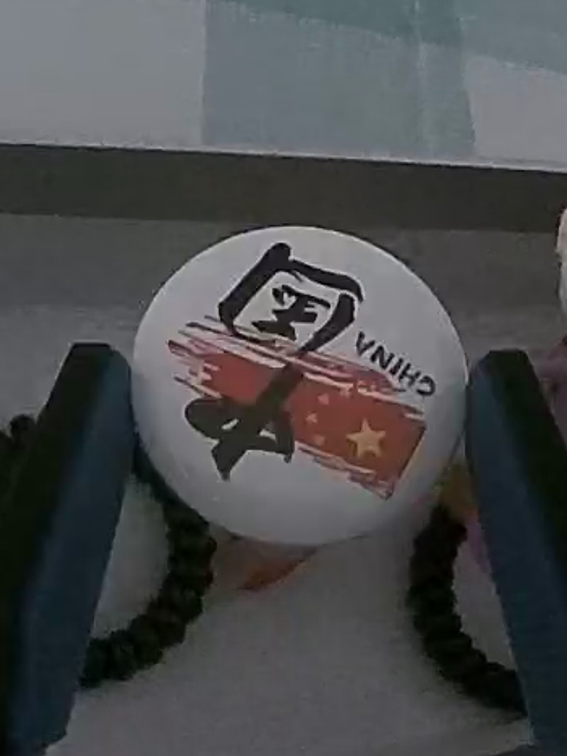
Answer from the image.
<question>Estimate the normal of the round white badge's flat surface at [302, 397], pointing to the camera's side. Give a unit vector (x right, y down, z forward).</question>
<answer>x=0.06, y=-0.29, z=-0.95</answer>
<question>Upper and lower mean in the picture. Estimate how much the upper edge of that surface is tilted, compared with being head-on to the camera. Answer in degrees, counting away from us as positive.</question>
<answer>16</answer>
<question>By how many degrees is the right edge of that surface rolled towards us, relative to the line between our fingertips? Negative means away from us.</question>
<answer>-3</answer>
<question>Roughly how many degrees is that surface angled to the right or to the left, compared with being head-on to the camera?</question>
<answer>4 deg to the right</answer>
